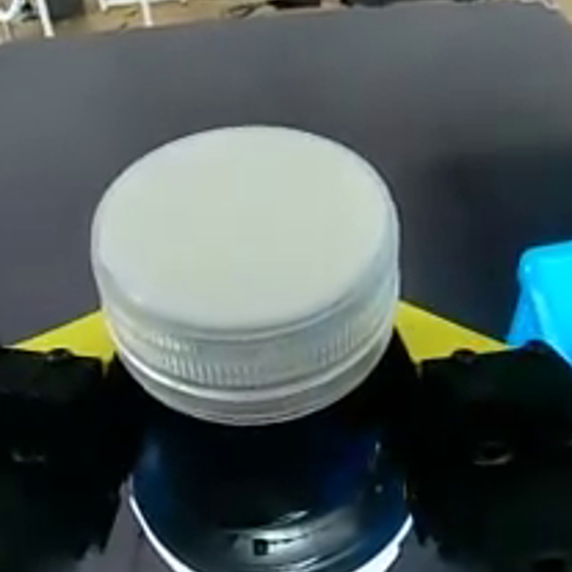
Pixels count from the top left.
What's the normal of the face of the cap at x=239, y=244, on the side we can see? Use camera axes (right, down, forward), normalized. (-0.02, -0.54, -0.84)
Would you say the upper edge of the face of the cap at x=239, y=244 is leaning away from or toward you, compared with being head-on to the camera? Away from me
